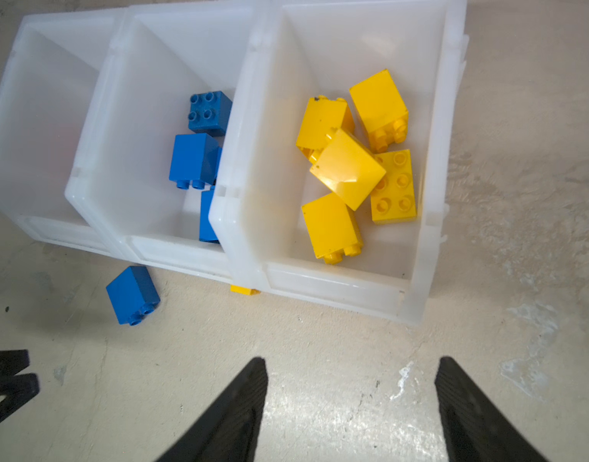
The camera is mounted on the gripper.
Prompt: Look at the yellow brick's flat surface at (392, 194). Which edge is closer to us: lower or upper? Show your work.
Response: Normal (right, down, forward): x=-0.40, y=-0.11, z=-0.91
Result: lower

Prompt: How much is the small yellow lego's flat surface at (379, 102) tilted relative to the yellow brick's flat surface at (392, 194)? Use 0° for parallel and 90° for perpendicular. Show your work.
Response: Normal (right, down, forward): x=-0.40, y=-0.13, z=-0.91
Other normal: x=-0.40, y=-0.11, z=-0.91
Result: 1°

